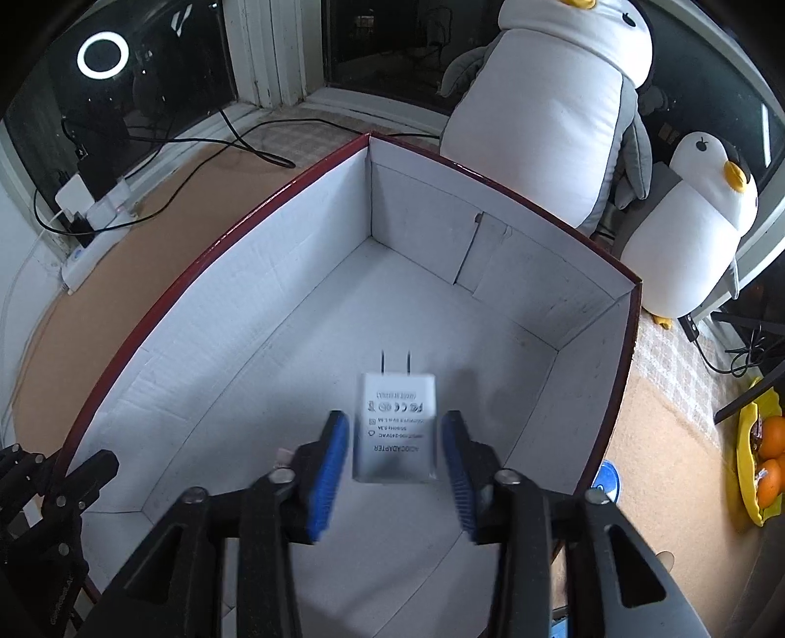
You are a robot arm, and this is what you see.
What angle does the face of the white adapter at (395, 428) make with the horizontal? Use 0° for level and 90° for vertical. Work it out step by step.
Normal (right, down, forward): x=0.03, y=-0.39, z=-0.92
Up: x=0.06, y=-0.47, z=-0.88
Result: 6°

